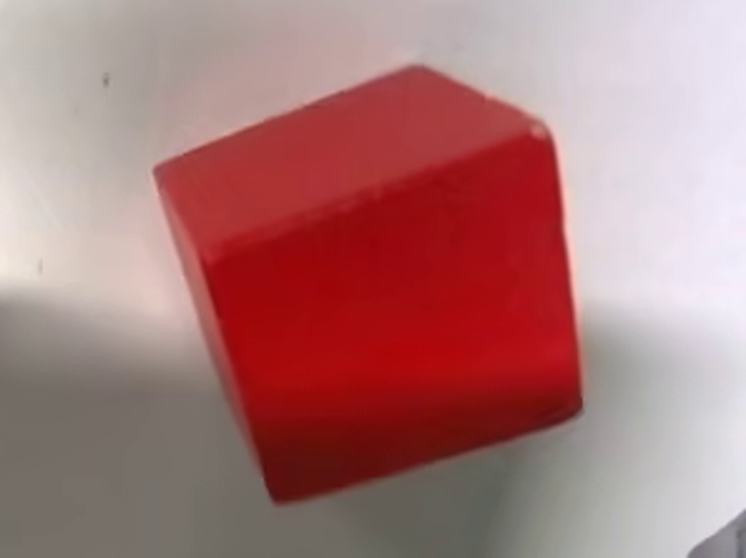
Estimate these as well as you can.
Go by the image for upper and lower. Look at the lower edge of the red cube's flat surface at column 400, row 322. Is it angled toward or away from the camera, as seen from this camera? away from the camera
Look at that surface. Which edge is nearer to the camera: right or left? the left edge
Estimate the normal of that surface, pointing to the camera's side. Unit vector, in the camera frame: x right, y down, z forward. [0.30, 0.34, -0.89]
